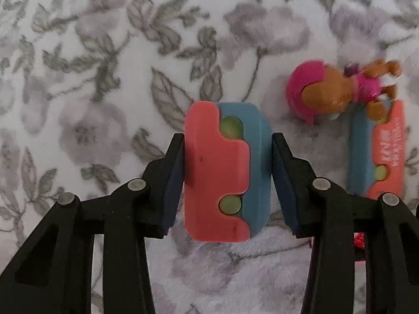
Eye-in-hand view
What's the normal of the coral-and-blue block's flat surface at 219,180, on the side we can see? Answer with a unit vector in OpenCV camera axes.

[-0.11, 0.03, -0.99]

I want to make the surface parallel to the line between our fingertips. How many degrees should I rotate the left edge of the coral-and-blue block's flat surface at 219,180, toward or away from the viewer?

turn it 3 deg toward the viewer

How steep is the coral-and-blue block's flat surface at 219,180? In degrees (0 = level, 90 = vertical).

4 deg

